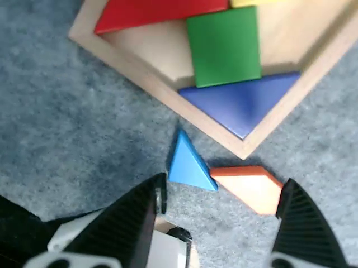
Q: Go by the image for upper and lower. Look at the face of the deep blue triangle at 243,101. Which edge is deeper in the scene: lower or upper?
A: Lower
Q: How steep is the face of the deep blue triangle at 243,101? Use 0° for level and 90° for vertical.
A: 1 degree
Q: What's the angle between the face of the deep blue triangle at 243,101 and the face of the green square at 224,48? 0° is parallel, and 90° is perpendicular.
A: 2 degrees
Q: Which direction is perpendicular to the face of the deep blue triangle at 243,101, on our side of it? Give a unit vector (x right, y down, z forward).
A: x=-0.04, y=0.41, z=-0.91
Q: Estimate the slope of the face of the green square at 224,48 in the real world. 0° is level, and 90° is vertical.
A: 1 degree
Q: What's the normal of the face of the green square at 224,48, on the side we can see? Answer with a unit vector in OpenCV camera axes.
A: x=-0.06, y=0.37, z=-0.93
